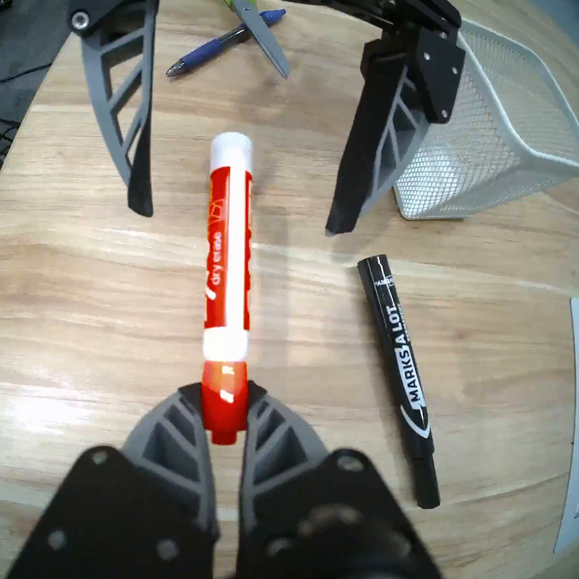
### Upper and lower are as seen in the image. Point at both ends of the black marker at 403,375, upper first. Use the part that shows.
371,256 and 429,508

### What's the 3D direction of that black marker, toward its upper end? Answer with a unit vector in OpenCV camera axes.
[-0.24, -0.96, 0.15]

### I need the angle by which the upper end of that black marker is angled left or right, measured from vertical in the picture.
Left by 13°.

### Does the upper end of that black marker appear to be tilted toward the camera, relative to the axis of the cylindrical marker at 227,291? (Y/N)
Y

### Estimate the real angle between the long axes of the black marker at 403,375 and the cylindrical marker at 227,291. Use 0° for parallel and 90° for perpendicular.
15°.

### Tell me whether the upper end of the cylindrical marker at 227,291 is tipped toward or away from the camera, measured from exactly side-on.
Away.

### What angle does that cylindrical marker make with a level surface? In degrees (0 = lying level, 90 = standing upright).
0°.

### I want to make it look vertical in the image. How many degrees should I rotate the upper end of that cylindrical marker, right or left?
Turn it left by 2°.

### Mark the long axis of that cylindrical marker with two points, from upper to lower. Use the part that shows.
233,132 and 222,444

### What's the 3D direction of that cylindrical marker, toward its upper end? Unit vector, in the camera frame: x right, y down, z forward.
[-0.01, -0.97, 0.25]

